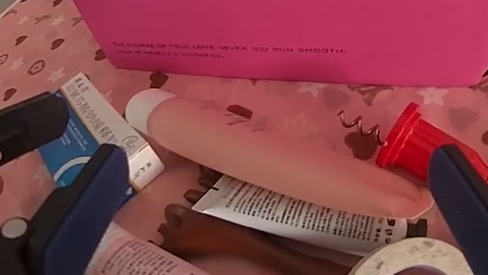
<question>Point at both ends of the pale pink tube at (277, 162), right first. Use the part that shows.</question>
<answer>(429, 209) and (128, 100)</answer>
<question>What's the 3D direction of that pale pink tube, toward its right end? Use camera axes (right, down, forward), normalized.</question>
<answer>[0.82, 0.30, -0.48]</answer>
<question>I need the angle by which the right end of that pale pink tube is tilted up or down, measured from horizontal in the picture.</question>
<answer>20 degrees down.</answer>
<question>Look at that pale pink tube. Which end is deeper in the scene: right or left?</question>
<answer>Left.</answer>
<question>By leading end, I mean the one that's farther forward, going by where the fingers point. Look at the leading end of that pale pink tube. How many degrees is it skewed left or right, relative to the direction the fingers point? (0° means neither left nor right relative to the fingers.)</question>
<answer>60 degrees left.</answer>
